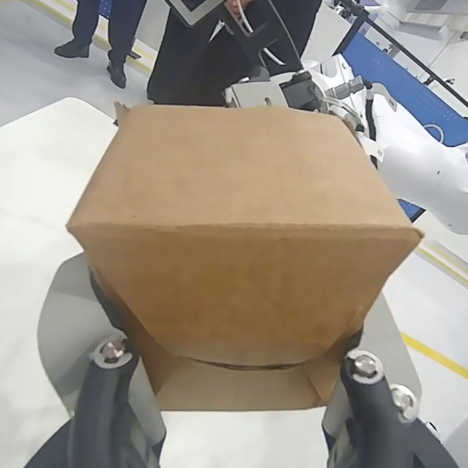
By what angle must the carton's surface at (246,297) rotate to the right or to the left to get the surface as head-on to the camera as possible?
Turn it 4° left
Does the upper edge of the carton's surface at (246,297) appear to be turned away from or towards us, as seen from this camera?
Towards
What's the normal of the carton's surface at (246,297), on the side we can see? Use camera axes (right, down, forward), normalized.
x=0.02, y=0.63, z=-0.77
